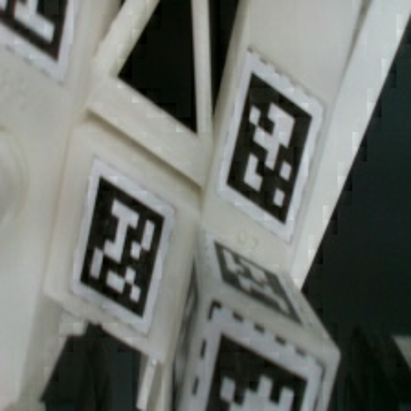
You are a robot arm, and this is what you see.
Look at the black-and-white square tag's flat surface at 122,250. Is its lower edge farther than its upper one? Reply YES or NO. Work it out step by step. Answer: Normal (right, down, forward): x=0.06, y=0.21, z=-0.98
Result: YES
